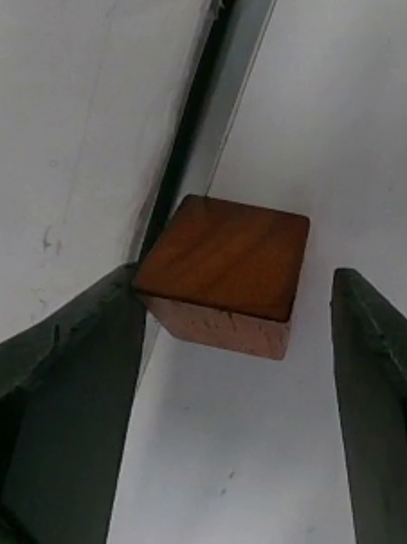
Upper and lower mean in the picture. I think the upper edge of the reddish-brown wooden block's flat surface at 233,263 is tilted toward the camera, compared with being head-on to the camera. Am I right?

no

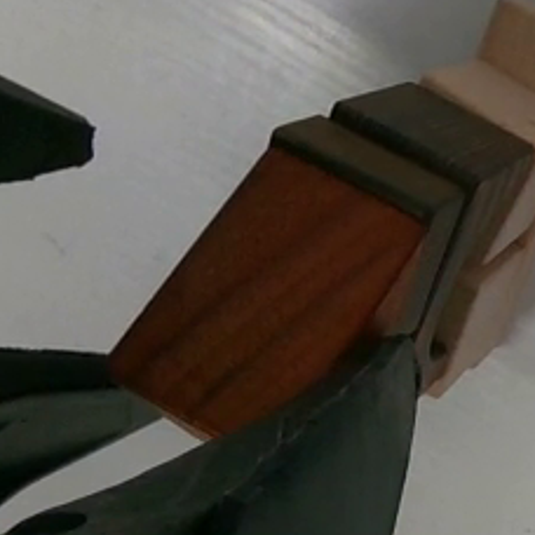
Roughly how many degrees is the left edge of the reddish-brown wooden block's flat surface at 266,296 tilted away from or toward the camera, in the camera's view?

away from the camera by 13 degrees

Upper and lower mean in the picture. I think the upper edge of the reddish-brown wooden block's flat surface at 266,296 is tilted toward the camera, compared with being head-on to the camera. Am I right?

no

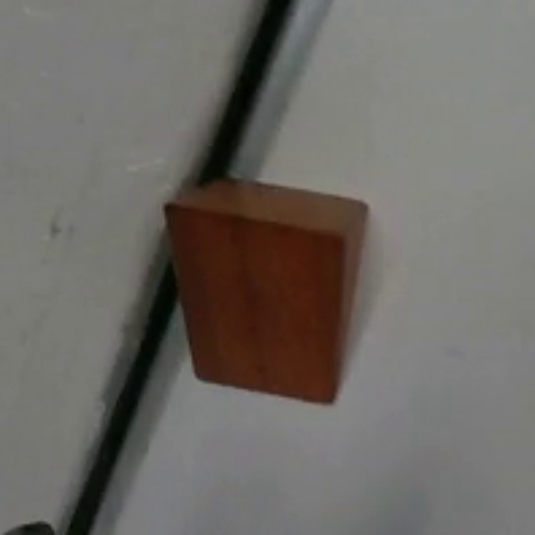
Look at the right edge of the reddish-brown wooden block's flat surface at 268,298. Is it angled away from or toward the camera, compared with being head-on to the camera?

toward the camera

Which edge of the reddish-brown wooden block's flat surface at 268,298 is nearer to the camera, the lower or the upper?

the upper edge

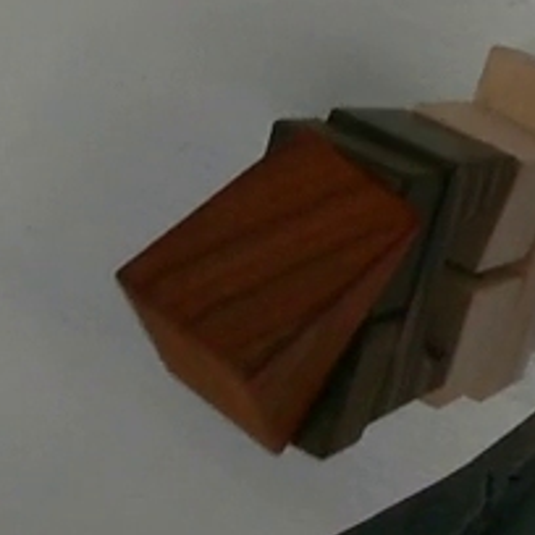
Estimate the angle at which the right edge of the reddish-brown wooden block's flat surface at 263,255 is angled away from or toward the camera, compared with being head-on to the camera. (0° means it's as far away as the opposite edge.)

toward the camera by 9 degrees

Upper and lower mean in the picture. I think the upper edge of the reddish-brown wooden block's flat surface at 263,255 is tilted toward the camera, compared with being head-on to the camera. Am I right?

no

